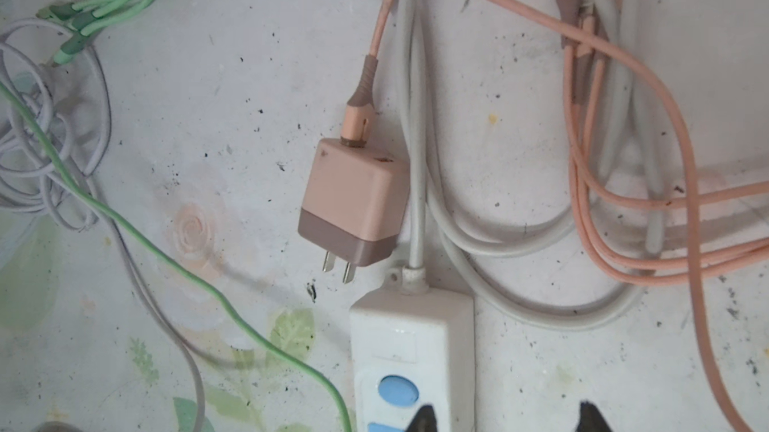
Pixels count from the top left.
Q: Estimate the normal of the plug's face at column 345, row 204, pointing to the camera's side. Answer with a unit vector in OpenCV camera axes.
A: x=-0.58, y=0.13, z=-0.81
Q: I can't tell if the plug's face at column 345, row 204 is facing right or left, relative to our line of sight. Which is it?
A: Left
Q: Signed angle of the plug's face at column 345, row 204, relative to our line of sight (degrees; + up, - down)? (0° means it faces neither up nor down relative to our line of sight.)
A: -8
